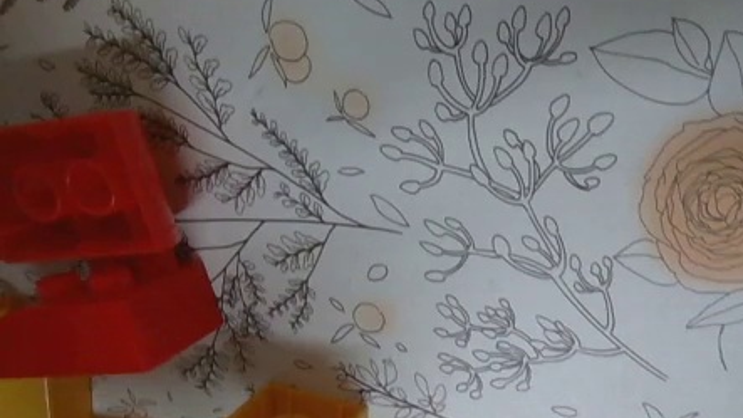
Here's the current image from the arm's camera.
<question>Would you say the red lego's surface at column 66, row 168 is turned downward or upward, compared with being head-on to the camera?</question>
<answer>downward</answer>
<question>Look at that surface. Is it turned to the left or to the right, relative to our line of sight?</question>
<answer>to the left</answer>
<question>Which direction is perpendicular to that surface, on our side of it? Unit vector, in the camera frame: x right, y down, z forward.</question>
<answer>x=-0.44, y=0.25, z=-0.86</answer>
